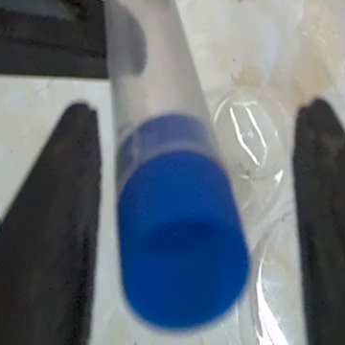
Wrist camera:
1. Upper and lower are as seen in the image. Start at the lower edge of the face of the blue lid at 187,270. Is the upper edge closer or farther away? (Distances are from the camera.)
Closer.
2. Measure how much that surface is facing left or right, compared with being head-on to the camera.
8 degrees right.
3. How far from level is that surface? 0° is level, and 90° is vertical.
29 degrees.
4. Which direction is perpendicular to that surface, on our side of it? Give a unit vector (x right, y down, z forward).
[0.10, 0.46, -0.88]
